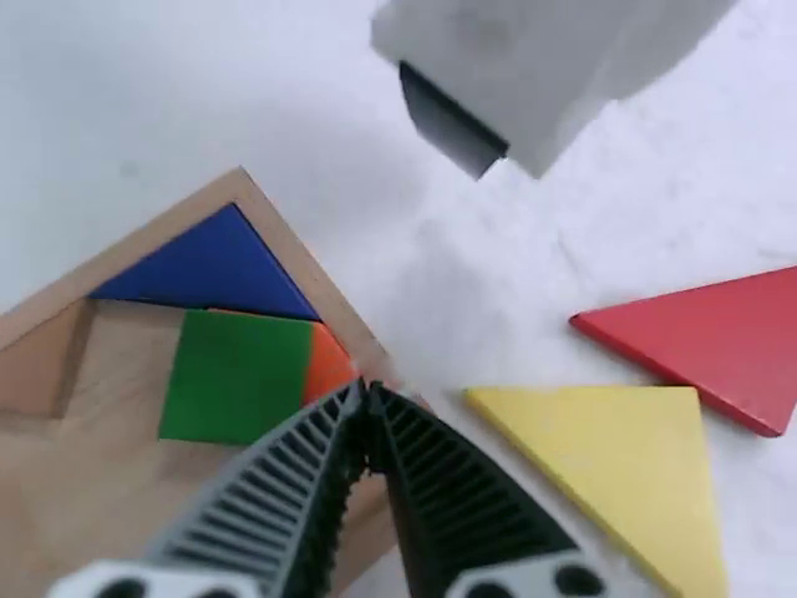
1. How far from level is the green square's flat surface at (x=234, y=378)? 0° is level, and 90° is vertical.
1 degree
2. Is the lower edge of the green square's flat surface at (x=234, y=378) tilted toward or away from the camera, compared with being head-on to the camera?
toward the camera
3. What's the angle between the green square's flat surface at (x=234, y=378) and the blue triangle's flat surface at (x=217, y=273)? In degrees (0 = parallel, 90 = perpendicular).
2 degrees
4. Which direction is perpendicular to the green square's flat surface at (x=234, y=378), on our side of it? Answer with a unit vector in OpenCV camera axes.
x=0.06, y=-0.33, z=-0.94
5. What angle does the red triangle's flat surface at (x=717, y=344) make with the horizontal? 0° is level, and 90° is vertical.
1 degree
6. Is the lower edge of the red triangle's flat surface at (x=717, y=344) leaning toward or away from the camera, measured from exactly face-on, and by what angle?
toward the camera by 17 degrees
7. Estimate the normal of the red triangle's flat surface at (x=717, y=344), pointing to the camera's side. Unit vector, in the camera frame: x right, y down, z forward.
x=0.02, y=-0.31, z=-0.95
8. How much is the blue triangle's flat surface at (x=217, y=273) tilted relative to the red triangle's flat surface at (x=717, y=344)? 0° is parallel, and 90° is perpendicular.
0 degrees
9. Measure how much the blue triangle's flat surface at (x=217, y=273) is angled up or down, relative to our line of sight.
up by 22 degrees
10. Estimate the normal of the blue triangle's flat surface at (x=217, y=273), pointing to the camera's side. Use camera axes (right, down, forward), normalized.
x=0.03, y=-0.31, z=-0.95
